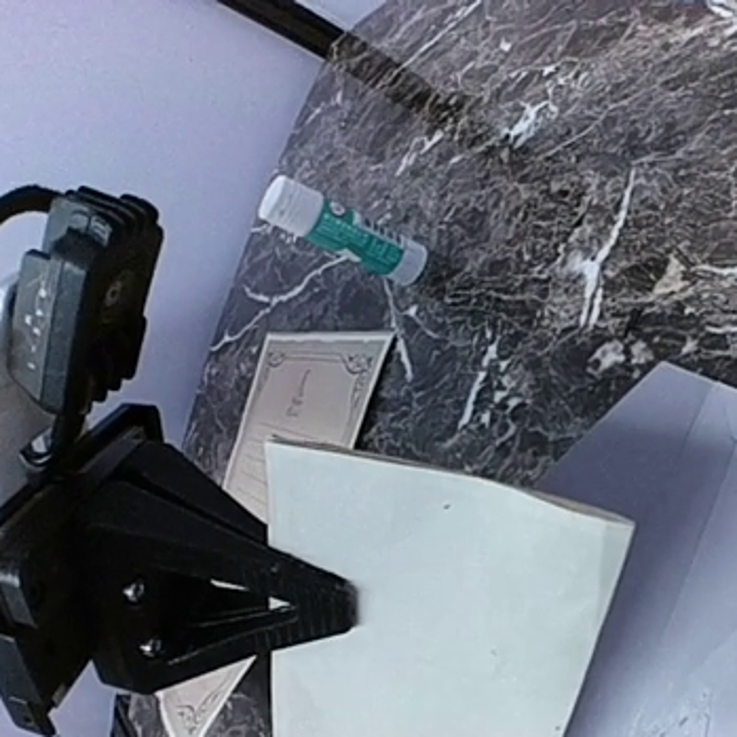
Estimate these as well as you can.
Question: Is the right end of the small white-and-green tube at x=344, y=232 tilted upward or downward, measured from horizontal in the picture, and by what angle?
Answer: Down by 26 deg

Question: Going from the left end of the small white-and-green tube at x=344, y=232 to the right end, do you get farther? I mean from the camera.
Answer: Yep

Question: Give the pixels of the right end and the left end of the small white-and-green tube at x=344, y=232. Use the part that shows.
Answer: x=422, y=271 and x=266, y=194

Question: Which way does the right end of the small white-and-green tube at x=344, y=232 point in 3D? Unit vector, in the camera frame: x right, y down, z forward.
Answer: [0.82, 0.33, 0.46]

